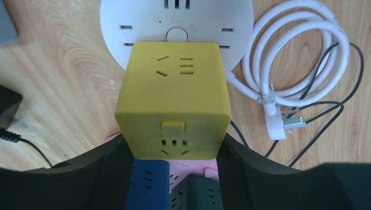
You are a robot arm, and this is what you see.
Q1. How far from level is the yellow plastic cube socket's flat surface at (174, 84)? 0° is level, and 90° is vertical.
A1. 65°.

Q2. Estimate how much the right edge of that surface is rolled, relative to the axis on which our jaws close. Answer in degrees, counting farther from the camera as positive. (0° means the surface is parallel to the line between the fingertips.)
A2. 1

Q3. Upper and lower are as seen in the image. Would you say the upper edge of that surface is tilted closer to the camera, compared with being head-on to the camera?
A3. Nope.

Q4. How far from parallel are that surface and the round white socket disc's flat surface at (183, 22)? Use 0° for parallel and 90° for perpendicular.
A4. 80°.

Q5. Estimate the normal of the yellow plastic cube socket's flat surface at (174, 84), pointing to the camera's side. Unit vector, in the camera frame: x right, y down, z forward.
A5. (0.02, -0.59, -0.81)

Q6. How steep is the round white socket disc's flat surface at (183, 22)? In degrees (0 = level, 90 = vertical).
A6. 18°.

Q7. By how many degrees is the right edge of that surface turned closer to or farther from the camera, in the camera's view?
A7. Closer to the camera by 2°.

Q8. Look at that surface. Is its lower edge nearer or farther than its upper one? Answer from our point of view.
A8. Farther.

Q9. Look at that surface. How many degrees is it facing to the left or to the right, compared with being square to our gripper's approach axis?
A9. To the left by 2°.

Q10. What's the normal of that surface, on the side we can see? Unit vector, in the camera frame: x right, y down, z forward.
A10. (-0.03, 0.70, -0.72)

